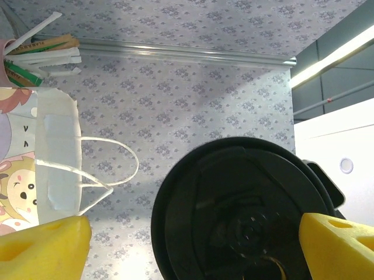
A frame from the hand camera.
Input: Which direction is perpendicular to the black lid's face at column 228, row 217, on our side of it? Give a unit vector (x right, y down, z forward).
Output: x=-0.06, y=-0.11, z=-0.99
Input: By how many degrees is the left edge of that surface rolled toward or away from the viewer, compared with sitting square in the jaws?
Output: Away by 2 degrees
